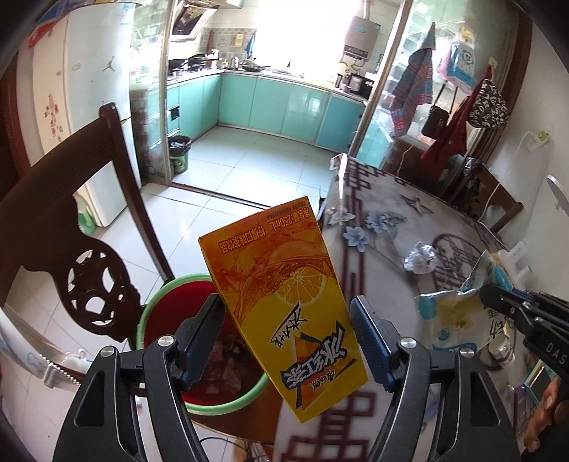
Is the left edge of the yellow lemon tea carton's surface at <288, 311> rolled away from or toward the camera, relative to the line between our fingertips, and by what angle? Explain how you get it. Normal (right, down, forward): [0.33, -0.06, -0.94]
Line between the fingertips: [1.00, 0.01, 0.01]
Result: 19° toward the camera
